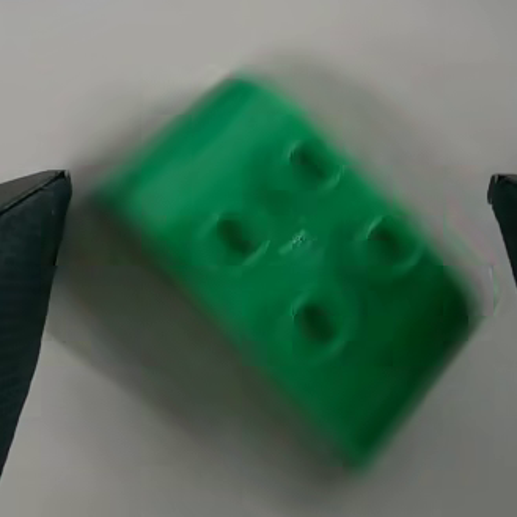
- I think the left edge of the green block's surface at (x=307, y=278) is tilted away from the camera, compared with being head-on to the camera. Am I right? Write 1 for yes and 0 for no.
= 0
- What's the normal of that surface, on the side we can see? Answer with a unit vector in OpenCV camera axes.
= [0.14, -0.20, -0.97]
